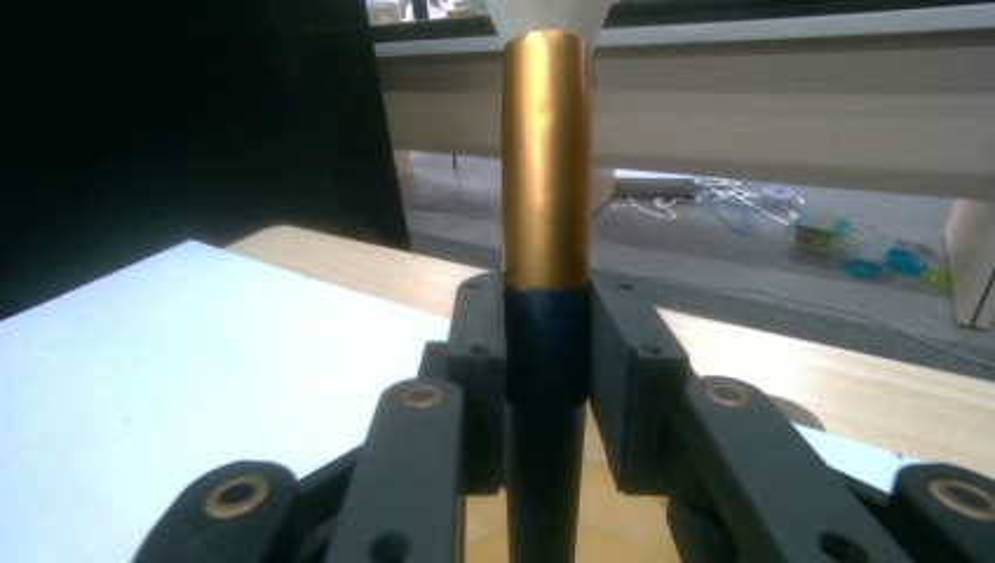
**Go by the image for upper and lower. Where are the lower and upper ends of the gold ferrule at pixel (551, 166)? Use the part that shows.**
(550, 288) and (552, 31)

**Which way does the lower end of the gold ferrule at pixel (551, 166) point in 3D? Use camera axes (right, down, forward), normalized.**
[0.00, 1.00, 0.05]

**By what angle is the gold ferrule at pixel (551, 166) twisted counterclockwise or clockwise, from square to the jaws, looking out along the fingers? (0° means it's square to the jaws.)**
0°

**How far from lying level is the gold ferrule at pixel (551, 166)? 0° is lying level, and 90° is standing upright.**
63°

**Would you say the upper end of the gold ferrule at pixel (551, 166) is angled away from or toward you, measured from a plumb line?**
away from me

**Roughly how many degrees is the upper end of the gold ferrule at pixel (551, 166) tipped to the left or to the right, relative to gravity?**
2° to the right

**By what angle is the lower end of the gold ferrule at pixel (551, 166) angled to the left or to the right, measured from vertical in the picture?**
1° to the left

